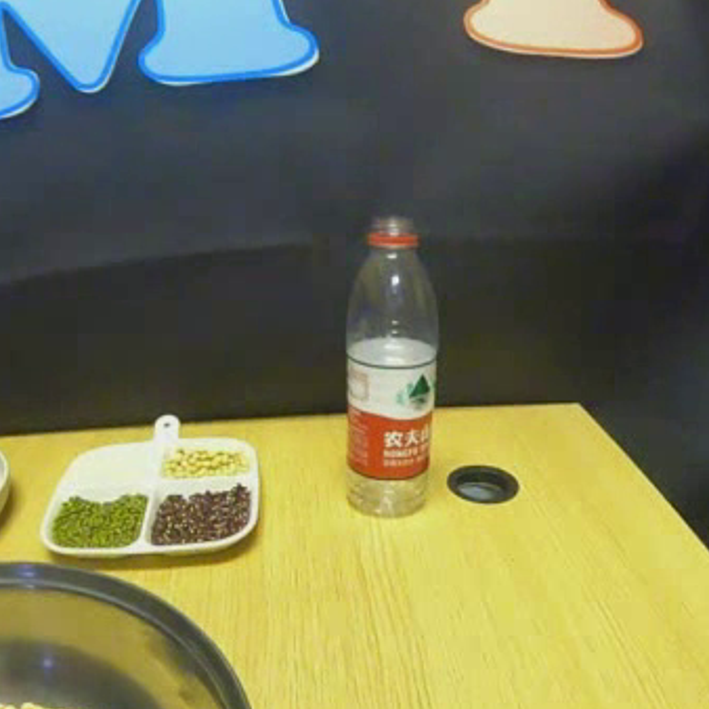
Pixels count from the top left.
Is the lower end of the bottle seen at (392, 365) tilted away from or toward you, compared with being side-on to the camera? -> away
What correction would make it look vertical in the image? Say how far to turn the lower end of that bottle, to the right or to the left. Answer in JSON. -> {"turn": "right", "degrees": 1}
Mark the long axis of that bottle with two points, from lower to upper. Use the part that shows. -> (385, 514) and (391, 217)
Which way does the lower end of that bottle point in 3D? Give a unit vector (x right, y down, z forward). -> (-0.01, 0.99, 0.14)
